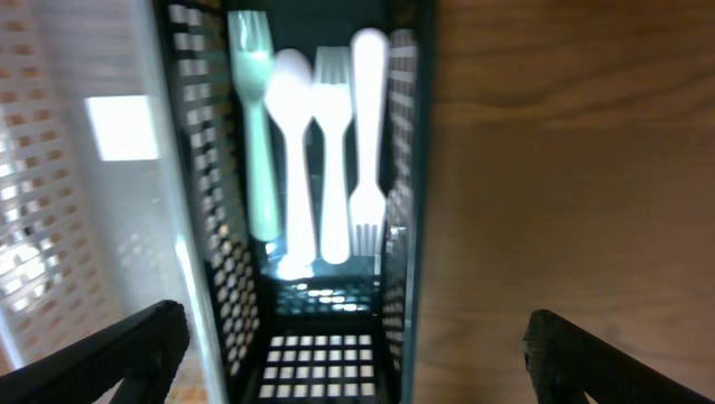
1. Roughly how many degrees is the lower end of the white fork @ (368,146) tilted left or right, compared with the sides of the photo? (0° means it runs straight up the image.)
0°
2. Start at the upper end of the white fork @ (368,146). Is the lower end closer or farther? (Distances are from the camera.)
farther
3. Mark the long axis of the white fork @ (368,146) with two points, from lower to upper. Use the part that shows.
(367,255) and (369,28)
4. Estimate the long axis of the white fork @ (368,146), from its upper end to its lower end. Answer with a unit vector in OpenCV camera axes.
(0.00, 0.93, 0.37)
